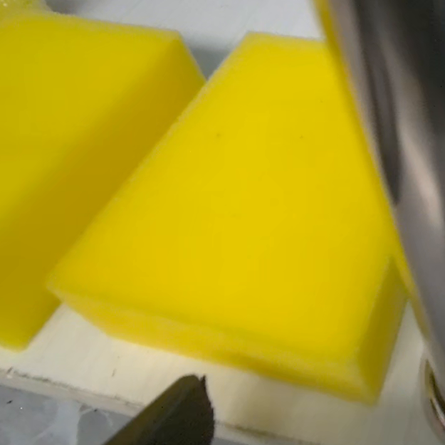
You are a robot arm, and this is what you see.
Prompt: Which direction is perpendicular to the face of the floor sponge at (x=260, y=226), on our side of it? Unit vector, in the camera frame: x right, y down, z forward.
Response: (-0.37, -0.53, -0.77)

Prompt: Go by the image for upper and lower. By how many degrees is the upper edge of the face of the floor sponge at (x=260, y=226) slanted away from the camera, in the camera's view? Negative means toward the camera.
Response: 33

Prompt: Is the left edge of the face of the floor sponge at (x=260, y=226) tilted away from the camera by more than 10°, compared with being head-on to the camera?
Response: yes

